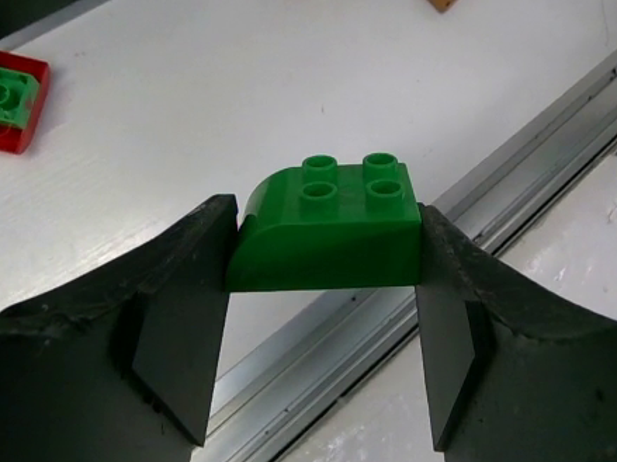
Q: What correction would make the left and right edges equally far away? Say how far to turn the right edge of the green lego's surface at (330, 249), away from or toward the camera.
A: 0 deg
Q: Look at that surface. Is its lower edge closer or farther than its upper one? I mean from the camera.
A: farther
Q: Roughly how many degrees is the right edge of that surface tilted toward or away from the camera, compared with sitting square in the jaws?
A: 1 deg away
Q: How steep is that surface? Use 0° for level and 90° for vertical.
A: 39 deg
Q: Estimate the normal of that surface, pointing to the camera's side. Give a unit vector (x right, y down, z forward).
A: (-0.04, 0.55, -0.83)
